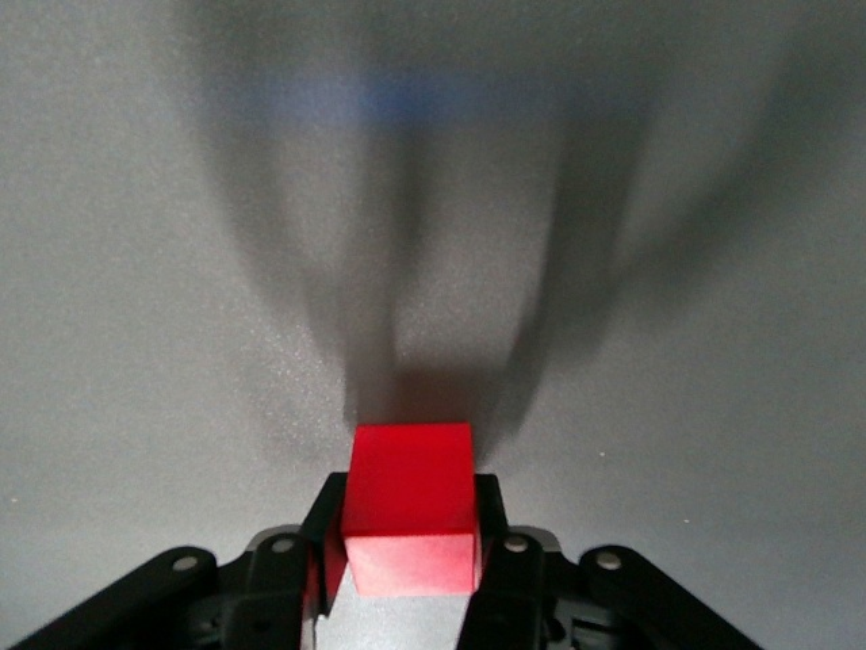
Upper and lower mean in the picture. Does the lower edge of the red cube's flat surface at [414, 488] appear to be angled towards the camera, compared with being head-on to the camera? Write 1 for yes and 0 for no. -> 1
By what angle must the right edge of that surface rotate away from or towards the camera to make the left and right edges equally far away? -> Turn it away from the camera by 5°
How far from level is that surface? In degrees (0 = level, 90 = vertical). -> 89°
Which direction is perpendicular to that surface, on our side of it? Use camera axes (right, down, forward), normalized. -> (-0.04, -0.78, -0.63)
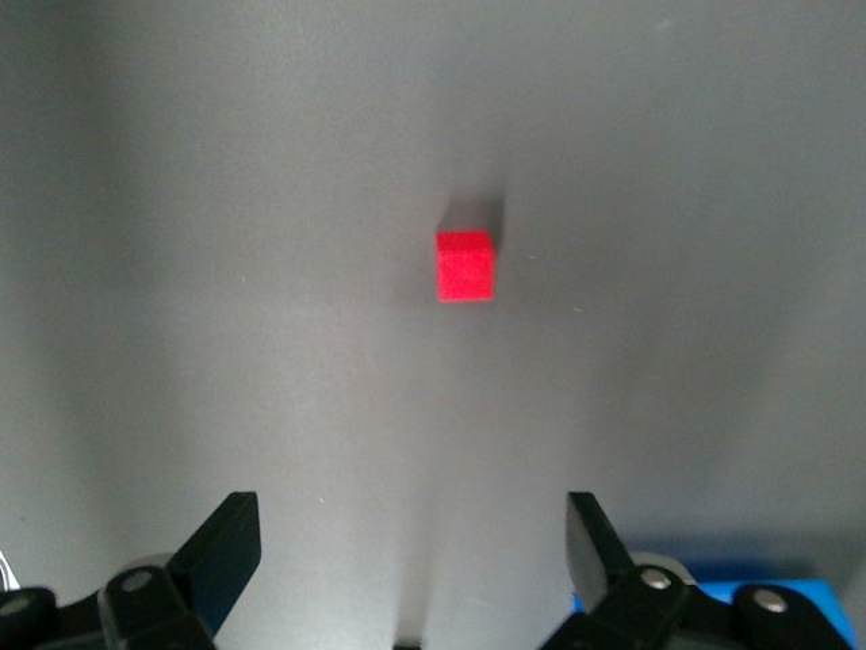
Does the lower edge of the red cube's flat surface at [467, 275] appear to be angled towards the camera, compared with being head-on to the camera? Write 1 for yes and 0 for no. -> 0
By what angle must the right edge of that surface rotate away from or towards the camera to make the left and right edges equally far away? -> Turn it towards the camera by 3°
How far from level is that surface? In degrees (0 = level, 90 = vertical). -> 3°
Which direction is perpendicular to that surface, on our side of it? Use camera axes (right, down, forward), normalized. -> (0.00, 0.48, -0.88)
